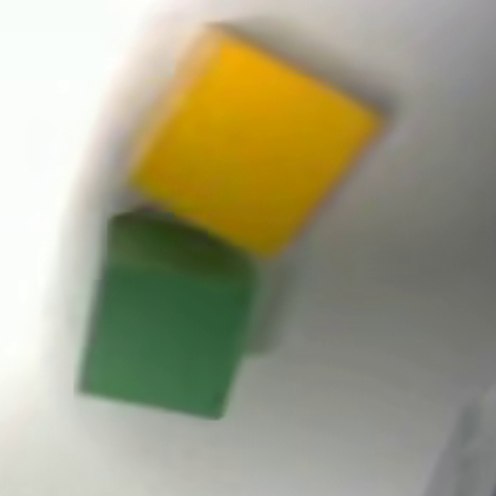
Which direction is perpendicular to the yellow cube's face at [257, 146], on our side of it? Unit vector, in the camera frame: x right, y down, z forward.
[0.10, 0.33, -0.94]
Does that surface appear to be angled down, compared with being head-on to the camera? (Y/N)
Y
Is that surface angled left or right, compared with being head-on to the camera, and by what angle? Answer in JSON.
{"direction": "right", "degrees": 6}
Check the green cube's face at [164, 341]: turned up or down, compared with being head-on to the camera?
down
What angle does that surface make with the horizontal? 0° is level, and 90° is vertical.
1°
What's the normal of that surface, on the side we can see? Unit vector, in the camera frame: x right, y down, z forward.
[0.09, 0.32, -0.94]
